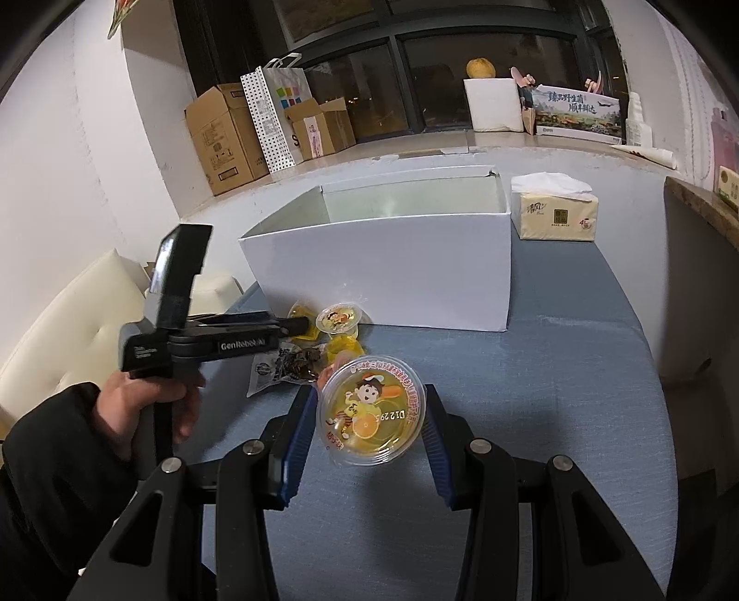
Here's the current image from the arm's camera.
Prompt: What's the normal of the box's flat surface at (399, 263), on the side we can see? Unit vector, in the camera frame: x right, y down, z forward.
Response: x=-0.33, y=0.62, z=-0.71

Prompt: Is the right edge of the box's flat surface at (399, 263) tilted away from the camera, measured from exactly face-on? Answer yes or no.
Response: No

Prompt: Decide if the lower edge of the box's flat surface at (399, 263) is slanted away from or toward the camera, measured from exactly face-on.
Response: Away from the camera

